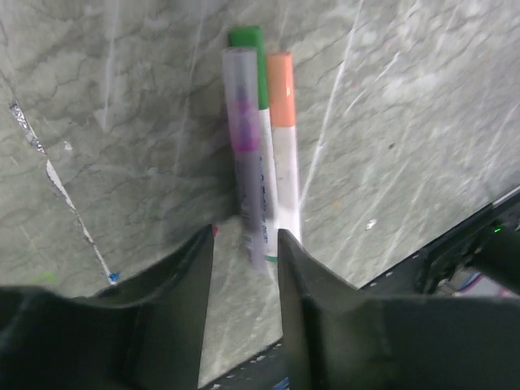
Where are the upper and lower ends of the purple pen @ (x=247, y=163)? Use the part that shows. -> (x=237, y=47) and (x=257, y=272)
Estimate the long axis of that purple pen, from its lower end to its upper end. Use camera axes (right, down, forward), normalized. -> (-0.05, -0.80, -0.60)
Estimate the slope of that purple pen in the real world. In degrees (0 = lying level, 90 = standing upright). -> 3 deg.
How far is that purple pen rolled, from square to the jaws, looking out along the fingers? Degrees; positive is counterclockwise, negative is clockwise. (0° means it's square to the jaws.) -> 3
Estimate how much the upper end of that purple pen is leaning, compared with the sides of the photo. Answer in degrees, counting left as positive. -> 5
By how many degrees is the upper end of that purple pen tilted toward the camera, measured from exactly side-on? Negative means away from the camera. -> 35
